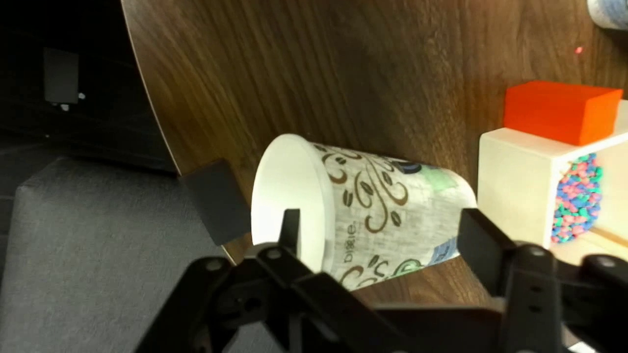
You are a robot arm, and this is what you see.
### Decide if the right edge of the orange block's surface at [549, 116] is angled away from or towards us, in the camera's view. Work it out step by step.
Normal (right, down, forward): [-0.94, 0.20, -0.26]
Result: towards

